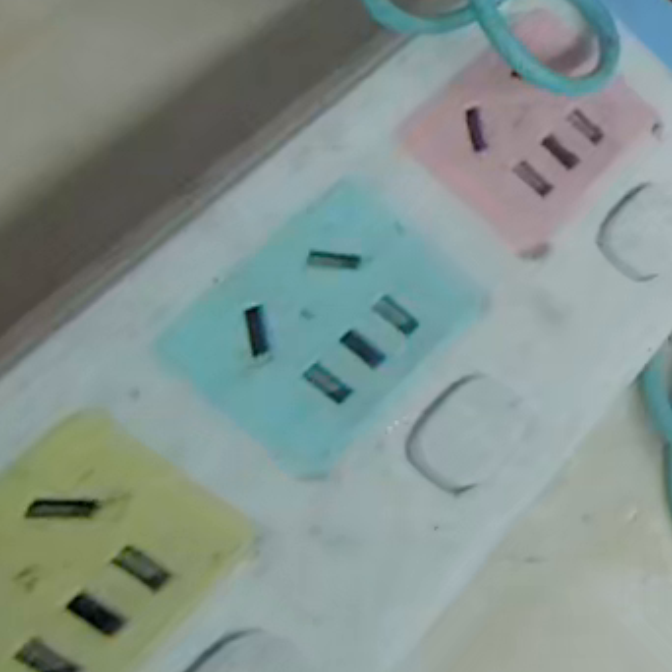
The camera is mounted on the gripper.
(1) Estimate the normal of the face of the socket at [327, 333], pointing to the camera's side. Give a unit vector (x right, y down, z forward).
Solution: (0.33, -0.09, -0.94)
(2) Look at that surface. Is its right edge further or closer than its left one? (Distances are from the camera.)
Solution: Further
